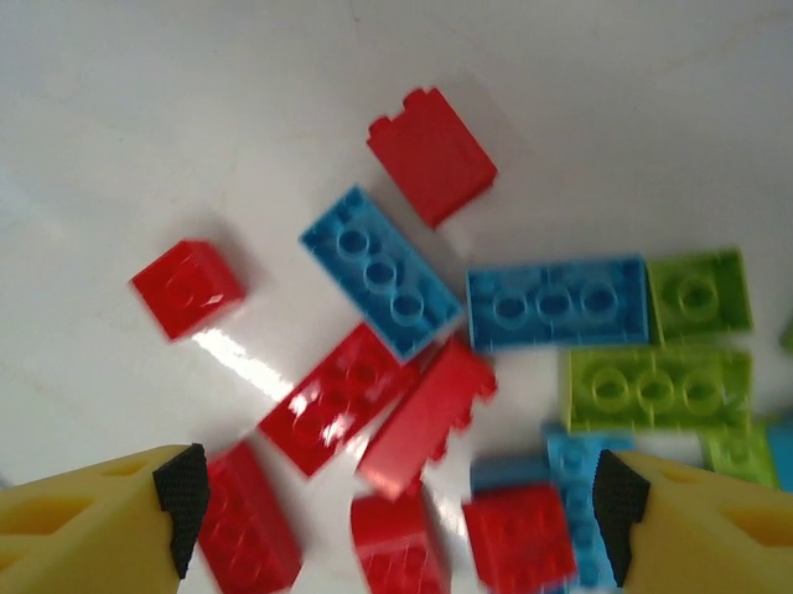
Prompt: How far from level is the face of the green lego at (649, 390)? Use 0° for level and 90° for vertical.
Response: 1°

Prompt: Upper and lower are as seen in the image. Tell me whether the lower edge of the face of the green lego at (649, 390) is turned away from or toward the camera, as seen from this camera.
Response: away from the camera

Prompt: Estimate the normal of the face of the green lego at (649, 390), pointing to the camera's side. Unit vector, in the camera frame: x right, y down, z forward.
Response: [-0.14, 0.09, -0.99]

